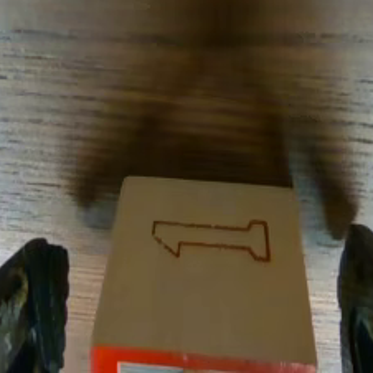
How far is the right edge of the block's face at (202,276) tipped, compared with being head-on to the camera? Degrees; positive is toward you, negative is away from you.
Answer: -4
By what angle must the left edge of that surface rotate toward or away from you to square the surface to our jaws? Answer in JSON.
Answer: {"turn": "away", "degrees": 2}
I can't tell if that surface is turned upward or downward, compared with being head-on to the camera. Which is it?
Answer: up
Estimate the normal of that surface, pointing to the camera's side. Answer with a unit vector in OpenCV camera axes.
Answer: [0.04, -0.69, -0.72]
